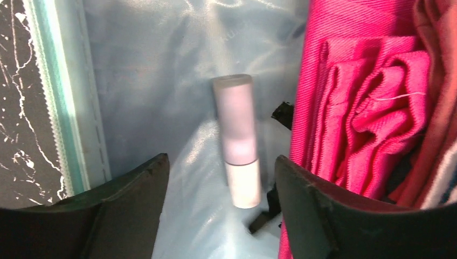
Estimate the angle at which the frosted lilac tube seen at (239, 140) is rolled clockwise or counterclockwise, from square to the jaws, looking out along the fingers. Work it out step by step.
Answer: Ends: upper (231, 75); lower (246, 207)
Axis, lower to upper (right, down, forward): (-0.12, -0.93, -0.34)
Fingers: (-0.01, -0.76, 0.65)
Result: counterclockwise by 8 deg
